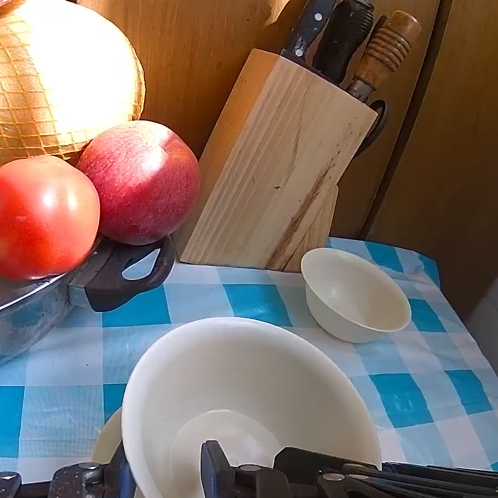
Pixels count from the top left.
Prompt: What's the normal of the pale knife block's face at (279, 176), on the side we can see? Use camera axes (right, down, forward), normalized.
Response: [0.25, 0.55, -0.80]

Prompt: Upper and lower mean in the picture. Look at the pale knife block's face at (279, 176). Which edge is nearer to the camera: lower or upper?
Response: Upper

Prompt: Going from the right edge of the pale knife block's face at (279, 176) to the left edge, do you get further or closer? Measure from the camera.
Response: Closer

